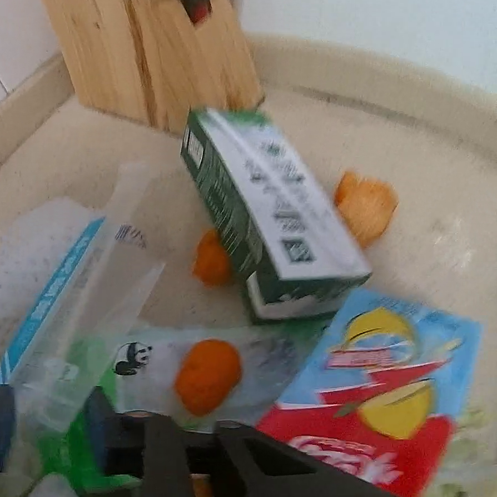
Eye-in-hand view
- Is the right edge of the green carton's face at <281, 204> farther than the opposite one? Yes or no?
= Yes.
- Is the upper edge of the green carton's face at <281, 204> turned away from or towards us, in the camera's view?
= Away.
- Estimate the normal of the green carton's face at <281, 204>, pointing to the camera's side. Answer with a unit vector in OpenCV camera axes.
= (0.27, -0.66, -0.70)
